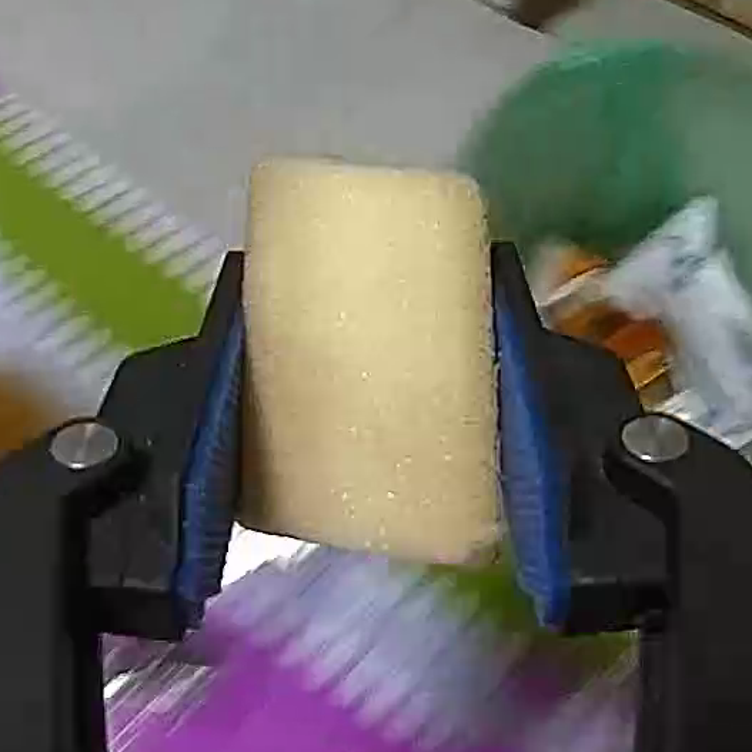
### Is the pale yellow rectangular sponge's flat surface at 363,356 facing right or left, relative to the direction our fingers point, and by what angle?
4° left.

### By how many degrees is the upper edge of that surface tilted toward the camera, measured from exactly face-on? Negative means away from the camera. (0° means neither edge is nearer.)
-11

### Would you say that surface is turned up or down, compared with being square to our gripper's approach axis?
Up.

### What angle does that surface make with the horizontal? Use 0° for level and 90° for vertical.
20°.

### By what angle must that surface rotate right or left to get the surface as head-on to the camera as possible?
Turn it 2° right.

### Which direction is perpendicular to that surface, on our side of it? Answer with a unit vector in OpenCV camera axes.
[-0.03, -0.16, -0.99]

